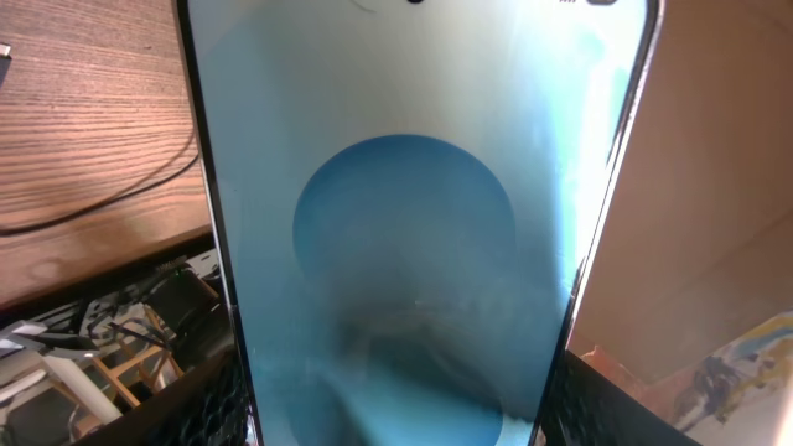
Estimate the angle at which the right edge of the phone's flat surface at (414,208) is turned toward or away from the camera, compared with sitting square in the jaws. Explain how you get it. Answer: Normal (right, down, forward): (-0.04, 0.43, -0.90)
Line between the fingertips: (1.00, 0.01, 0.00)
Result: 2° toward
